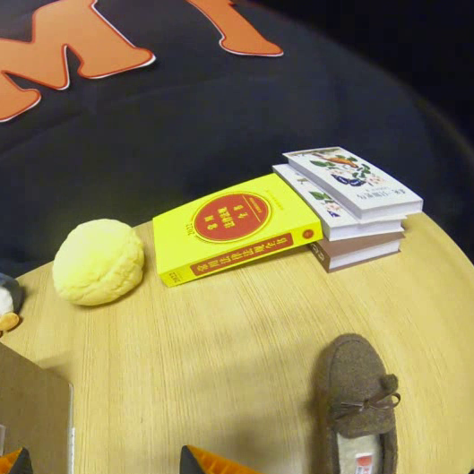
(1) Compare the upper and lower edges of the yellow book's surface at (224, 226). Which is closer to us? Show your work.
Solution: Normal (right, down, forward): (-0.29, -0.71, -0.65)
Result: Lower.
